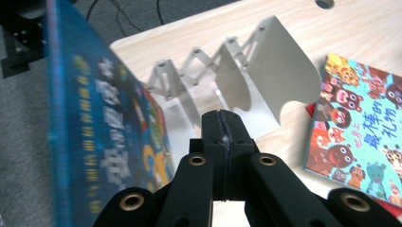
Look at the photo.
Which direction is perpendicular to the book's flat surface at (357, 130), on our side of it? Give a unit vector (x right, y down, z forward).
[0.04, -0.34, -0.94]

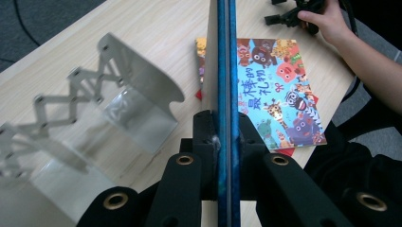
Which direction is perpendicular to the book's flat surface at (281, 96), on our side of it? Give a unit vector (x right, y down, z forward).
[0.16, -0.32, -0.93]

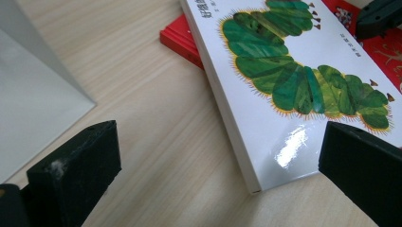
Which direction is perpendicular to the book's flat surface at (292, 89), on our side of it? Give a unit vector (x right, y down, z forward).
[0.15, -0.46, -0.87]

